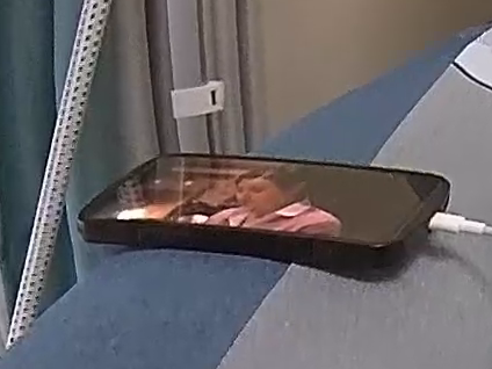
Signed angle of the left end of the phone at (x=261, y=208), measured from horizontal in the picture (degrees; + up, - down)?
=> 4
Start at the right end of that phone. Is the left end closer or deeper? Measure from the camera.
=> deeper
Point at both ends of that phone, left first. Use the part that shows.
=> (x=83, y=201) and (x=442, y=227)
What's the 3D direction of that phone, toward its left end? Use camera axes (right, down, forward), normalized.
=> [-0.88, -0.11, 0.47]
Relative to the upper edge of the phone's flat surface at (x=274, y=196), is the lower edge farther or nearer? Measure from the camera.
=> nearer
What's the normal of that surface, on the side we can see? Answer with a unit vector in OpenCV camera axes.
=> [-0.09, -0.92, -0.38]
